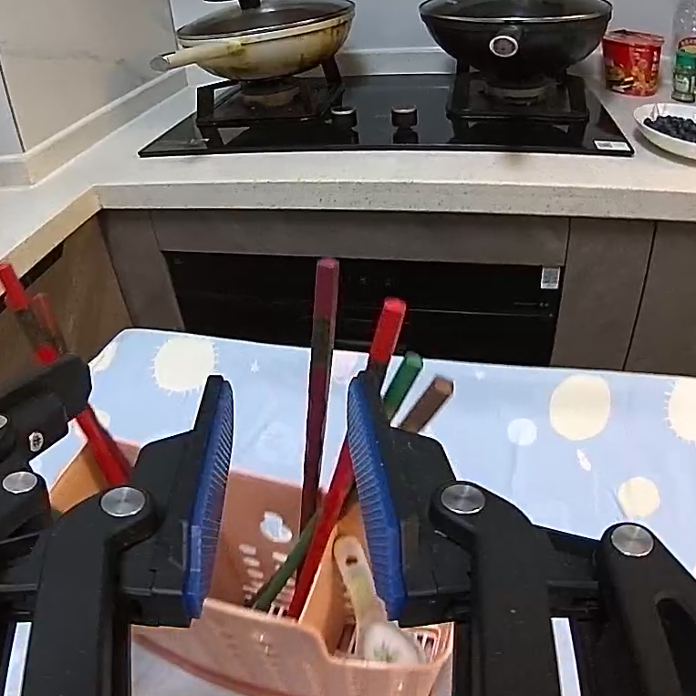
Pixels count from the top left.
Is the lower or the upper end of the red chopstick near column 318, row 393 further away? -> Lower.
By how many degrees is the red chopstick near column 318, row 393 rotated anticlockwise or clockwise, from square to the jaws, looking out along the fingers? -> 3 degrees clockwise.
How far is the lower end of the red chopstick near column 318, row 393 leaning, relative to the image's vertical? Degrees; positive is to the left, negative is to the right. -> 5
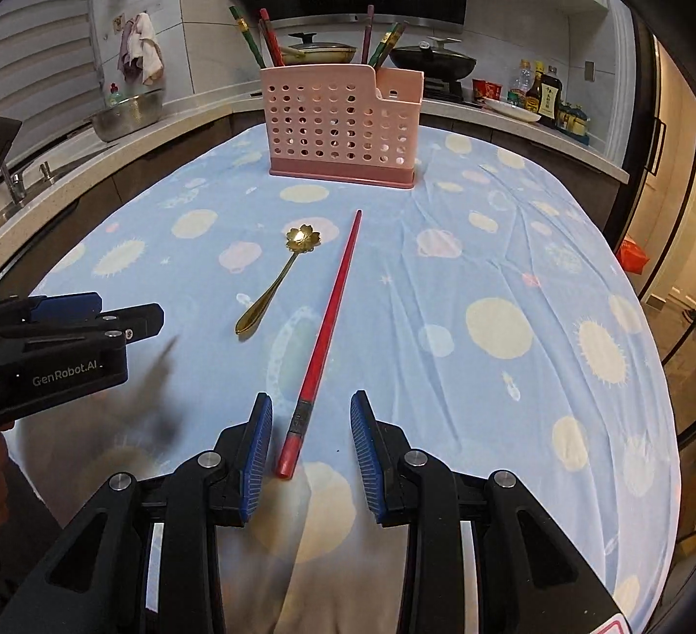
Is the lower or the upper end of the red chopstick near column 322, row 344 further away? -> Upper.
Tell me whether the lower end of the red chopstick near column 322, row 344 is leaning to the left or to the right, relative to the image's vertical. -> Left.
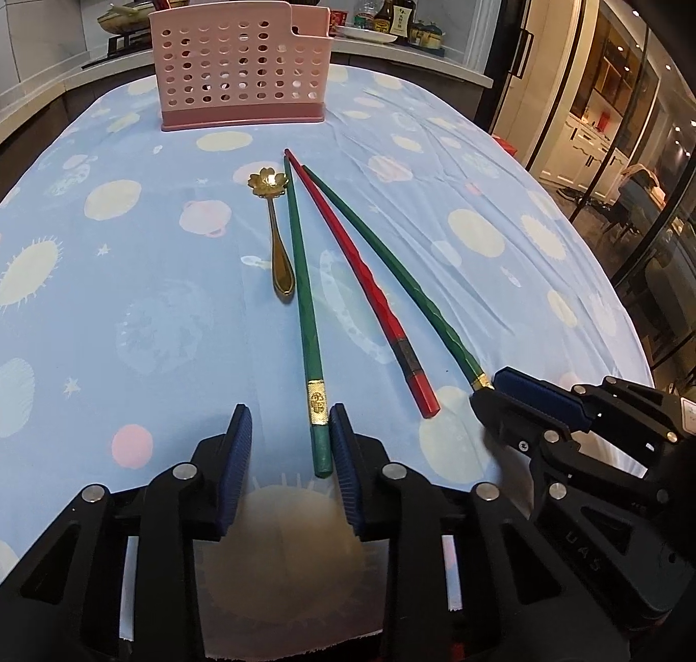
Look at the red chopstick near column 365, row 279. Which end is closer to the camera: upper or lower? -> Lower.
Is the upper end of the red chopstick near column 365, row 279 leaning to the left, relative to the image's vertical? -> Yes.
